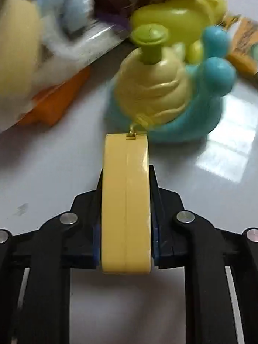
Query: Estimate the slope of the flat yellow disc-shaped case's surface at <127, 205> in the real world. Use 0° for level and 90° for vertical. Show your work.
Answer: Normal (right, down, forward): (-0.10, -0.44, -0.89)
Up: (-0.09, -0.30, -0.95)
Result: 9 degrees
